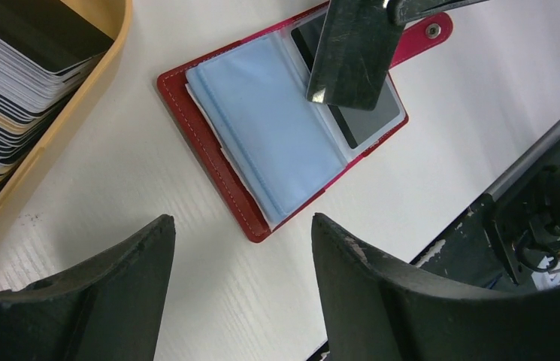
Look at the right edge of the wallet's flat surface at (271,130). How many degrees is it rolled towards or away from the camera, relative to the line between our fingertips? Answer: 27 deg away
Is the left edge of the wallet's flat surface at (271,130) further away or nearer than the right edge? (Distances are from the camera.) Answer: Nearer
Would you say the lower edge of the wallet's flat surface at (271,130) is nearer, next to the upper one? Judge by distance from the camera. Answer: Yes
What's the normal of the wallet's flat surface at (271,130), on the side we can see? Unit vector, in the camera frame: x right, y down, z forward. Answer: x=0.54, y=-0.14, z=-0.83
